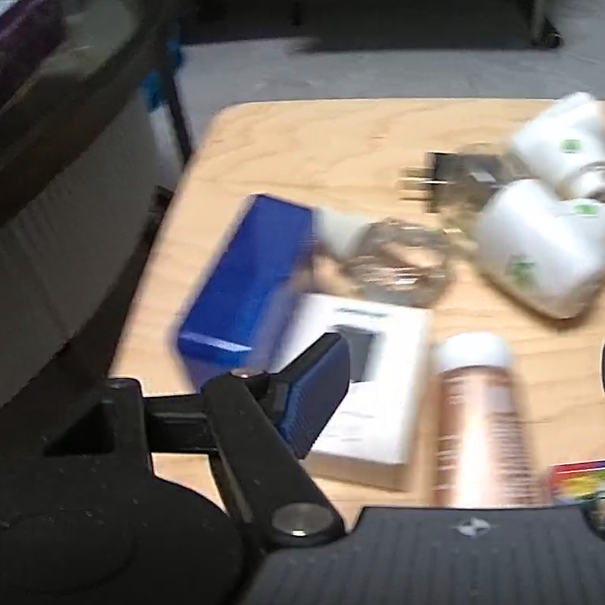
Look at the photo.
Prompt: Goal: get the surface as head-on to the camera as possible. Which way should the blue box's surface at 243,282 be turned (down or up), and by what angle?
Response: Turn it 39° down.

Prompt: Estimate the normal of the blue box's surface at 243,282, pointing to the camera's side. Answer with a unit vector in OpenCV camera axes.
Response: x=0.02, y=-0.60, z=-0.80

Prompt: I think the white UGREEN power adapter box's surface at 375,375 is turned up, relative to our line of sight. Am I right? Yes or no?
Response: Yes.

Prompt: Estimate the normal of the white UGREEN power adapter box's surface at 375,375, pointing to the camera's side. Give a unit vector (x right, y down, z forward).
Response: x=-0.12, y=-0.65, z=-0.75

